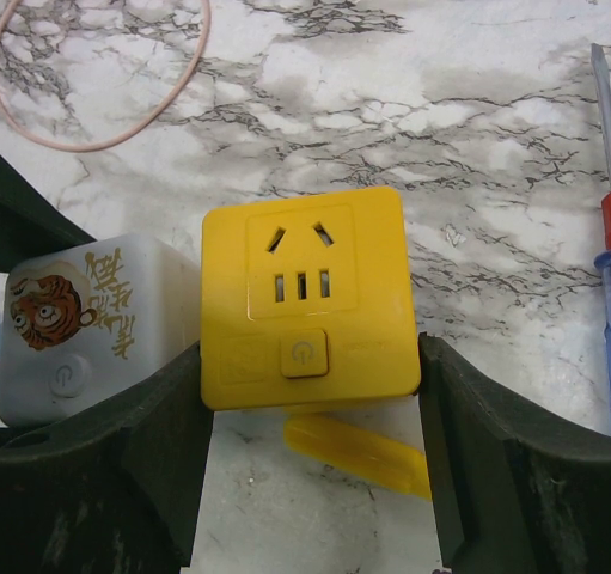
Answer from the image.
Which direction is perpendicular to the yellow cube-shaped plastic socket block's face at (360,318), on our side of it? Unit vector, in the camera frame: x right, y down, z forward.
[-0.21, -0.28, -0.94]

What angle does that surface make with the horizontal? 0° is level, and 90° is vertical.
5°.

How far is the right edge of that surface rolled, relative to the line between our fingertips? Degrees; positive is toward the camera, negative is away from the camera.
7

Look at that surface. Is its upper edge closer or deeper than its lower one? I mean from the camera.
Deeper.

